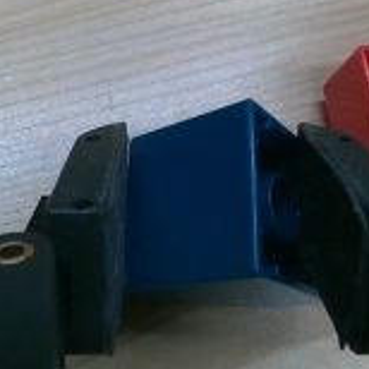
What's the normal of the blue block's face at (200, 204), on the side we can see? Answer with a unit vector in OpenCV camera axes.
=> [-0.54, -0.25, -0.80]
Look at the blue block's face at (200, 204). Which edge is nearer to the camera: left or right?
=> right
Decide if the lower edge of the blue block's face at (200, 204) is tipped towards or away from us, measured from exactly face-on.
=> towards
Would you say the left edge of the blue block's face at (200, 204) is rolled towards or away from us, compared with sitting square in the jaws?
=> away
